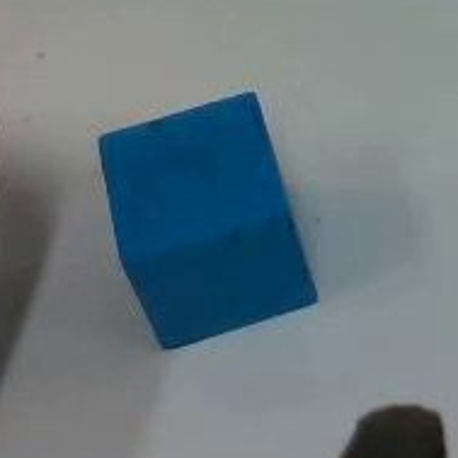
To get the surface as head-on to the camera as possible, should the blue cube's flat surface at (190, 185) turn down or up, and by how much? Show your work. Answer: Normal (right, down, forward): [-0.20, -0.59, -0.79]
Result: Turn it down by 39°.
